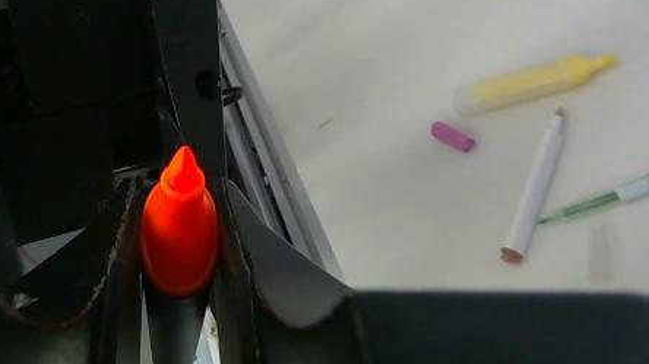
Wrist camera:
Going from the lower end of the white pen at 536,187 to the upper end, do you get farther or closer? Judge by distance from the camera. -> Farther
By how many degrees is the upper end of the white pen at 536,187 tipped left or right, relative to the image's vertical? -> 19 degrees right
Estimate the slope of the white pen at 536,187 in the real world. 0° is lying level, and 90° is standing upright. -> 2 degrees
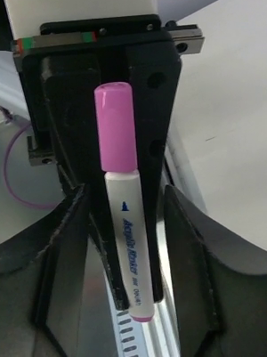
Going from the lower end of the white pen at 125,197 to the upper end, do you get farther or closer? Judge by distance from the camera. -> Closer
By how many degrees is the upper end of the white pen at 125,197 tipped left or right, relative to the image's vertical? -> 8 degrees left
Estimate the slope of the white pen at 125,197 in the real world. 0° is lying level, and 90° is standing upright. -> 55 degrees
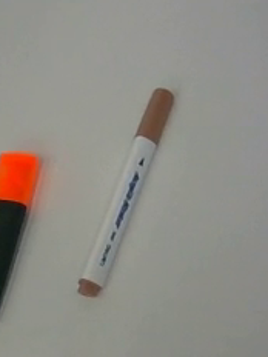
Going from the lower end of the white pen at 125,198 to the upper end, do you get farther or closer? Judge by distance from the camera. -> Farther
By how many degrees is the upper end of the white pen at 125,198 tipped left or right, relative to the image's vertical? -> 21 degrees right
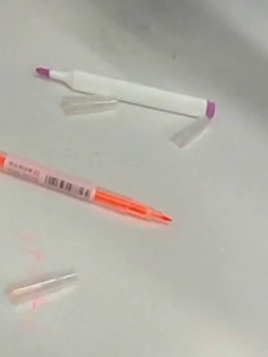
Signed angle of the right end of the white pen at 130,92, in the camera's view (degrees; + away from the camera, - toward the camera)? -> 8
